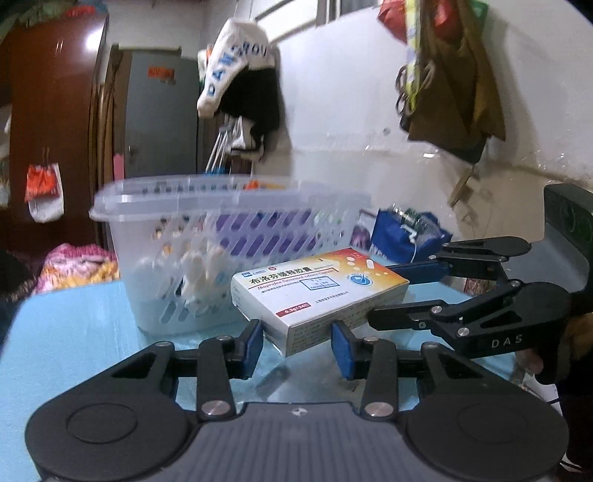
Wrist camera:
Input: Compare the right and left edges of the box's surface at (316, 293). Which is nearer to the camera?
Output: left
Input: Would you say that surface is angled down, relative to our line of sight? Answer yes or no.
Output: no
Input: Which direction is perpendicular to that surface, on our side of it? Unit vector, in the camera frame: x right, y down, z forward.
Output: [0.13, -0.89, -0.43]
